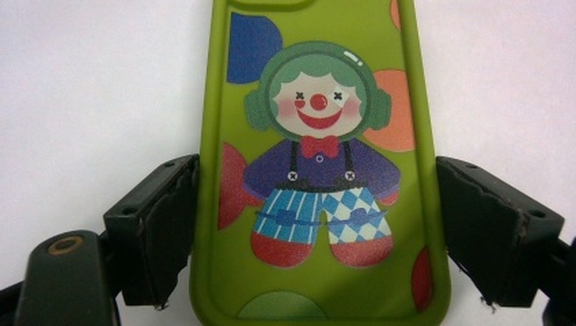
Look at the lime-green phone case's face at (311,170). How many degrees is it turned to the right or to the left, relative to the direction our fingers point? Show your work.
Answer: Normal (right, down, forward): [0.00, -0.27, -0.96]
Fingers: [0.00, -0.30, 0.95]
Result: 0°.
